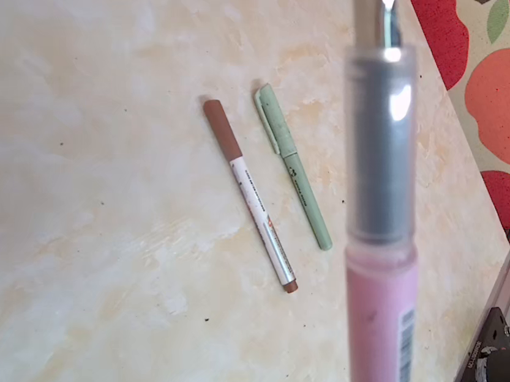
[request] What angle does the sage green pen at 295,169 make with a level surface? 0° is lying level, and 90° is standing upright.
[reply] 2 degrees
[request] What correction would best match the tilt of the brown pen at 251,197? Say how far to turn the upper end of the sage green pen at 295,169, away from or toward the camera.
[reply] Turn it away from the camera by 1 degree
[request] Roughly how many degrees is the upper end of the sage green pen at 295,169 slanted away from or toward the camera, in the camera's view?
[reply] Toward the camera by 1 degree
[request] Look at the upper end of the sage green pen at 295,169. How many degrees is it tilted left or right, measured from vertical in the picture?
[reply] Left by 23 degrees
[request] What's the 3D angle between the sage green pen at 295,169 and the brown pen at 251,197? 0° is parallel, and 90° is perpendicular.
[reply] 1 degree
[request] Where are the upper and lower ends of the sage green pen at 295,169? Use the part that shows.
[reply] 260,87 and 328,249
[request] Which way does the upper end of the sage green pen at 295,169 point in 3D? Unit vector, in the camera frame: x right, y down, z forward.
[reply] x=-0.41, y=-0.91, z=-0.03
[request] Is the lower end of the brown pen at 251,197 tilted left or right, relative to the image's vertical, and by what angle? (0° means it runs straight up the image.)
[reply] Right by 24 degrees
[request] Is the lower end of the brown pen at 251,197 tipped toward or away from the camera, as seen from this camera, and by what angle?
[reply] Away from the camera by 2 degrees
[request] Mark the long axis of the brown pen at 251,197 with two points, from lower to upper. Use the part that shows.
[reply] 293,291 and 208,100
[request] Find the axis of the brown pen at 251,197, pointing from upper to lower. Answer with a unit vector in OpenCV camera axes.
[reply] x=0.41, y=0.91, z=0.02
